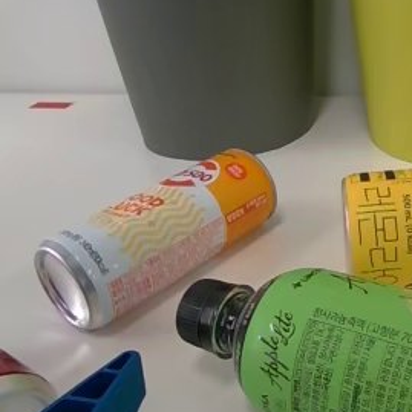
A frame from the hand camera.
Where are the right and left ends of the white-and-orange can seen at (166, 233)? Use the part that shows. (269, 173) and (51, 300)
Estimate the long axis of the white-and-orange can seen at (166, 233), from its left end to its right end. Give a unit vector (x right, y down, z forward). [0.72, -0.43, 0.54]
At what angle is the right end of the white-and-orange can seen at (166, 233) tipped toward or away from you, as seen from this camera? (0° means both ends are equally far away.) 30 degrees away
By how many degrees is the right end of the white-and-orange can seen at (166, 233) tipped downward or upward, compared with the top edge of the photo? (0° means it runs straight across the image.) 30 degrees up
